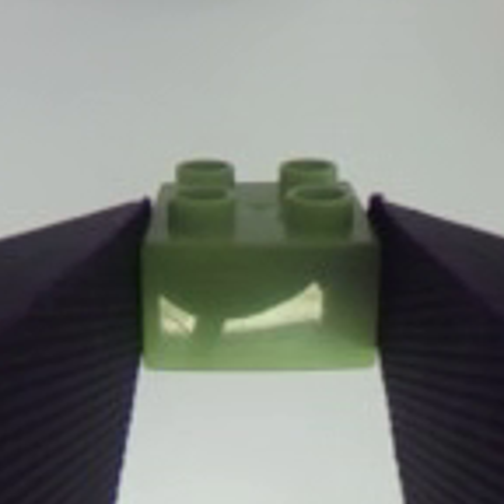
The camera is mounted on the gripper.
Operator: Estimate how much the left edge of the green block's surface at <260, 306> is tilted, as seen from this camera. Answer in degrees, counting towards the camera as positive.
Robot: 1
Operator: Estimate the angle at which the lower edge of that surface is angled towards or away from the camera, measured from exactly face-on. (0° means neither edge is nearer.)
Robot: 25 deg away
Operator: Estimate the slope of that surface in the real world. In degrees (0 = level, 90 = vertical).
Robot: 20 deg
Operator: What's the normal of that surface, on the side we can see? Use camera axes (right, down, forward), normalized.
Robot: [0.00, 0.35, -0.93]
